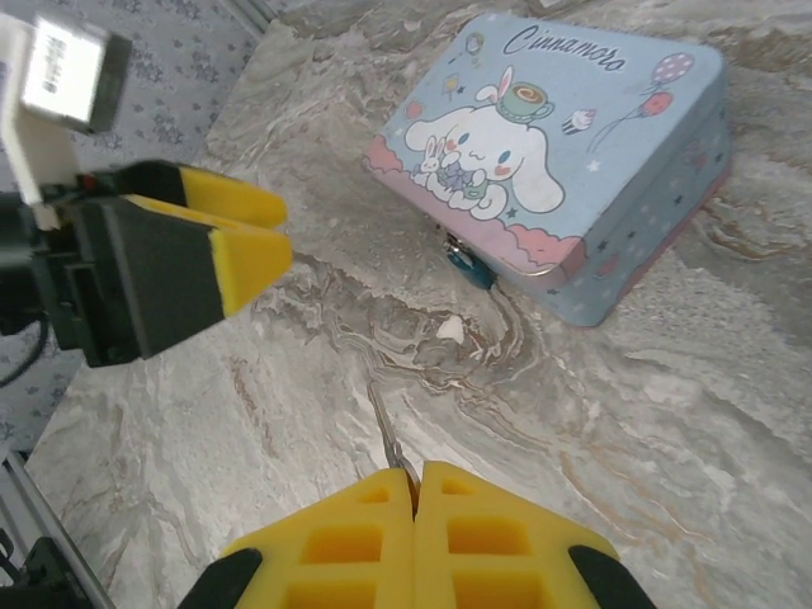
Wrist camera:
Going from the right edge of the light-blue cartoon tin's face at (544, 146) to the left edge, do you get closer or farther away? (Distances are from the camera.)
farther away
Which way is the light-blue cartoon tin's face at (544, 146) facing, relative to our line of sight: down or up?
up
